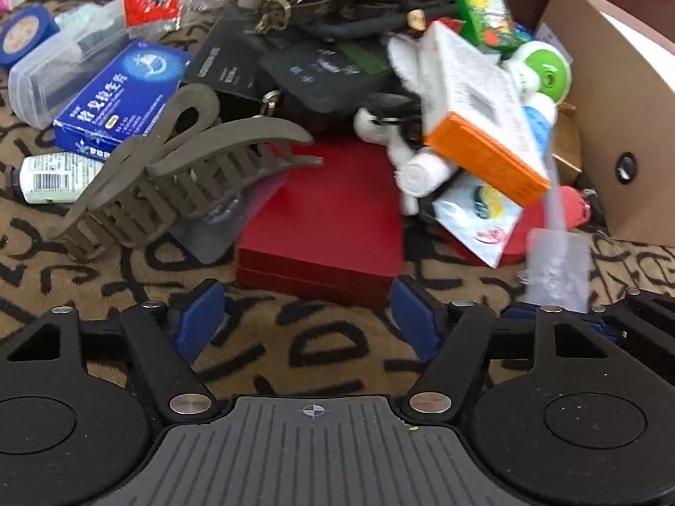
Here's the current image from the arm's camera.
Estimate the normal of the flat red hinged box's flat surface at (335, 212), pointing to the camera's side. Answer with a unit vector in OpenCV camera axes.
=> (0.27, -0.49, -0.83)
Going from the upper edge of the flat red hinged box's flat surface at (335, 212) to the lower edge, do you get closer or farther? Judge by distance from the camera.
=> Closer.
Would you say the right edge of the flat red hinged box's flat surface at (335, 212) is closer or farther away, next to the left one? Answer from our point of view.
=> Farther away.
